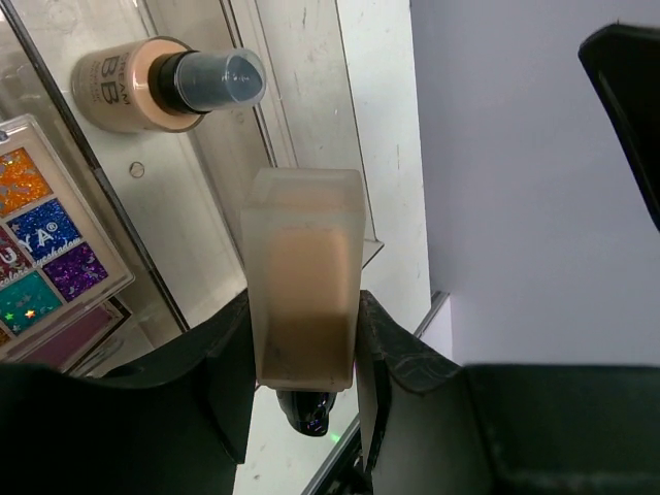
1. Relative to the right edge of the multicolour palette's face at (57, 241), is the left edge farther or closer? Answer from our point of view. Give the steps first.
Normal (right, down, forward): (0.78, 0.21, -0.59)
Result: closer
